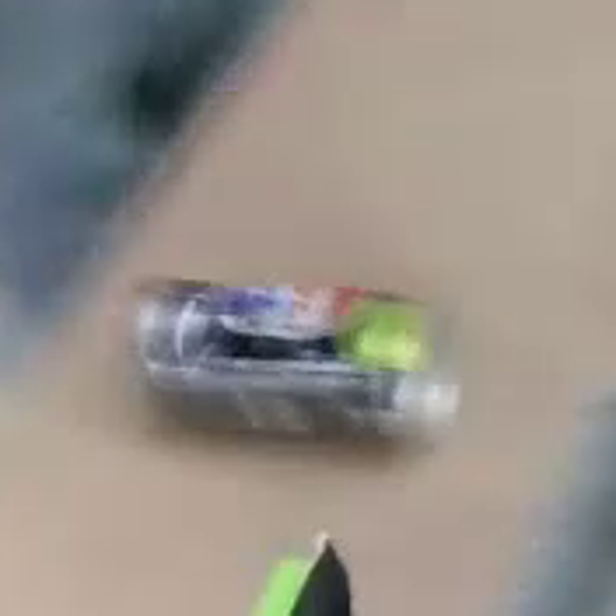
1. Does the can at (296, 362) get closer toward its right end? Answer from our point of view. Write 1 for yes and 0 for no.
1
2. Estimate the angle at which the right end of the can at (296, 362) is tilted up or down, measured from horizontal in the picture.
6° down
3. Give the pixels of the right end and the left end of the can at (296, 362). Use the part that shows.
(460, 379) and (132, 343)
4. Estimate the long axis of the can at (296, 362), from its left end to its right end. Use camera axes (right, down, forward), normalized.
[0.95, 0.09, -0.31]
